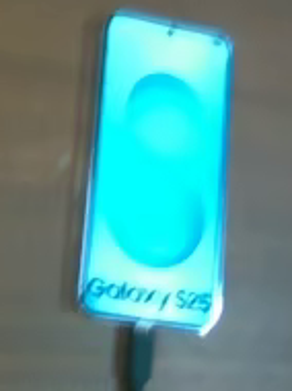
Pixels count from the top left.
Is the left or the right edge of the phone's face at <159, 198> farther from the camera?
right

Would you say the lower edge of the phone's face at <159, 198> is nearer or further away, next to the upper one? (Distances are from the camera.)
nearer

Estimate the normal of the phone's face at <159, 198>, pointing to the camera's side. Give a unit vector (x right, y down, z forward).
(0.51, -0.15, -0.85)

